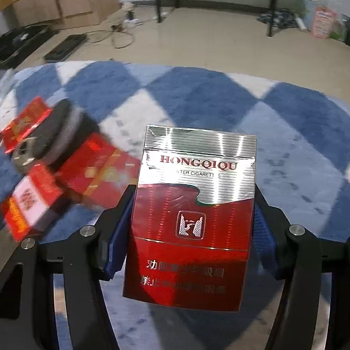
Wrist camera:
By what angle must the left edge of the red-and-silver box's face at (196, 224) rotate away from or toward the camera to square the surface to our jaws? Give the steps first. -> Normal (right, down, forward): (-0.06, -0.22, -0.97)
Line between the fingertips: (1.00, 0.01, -0.06)
Result: 0°
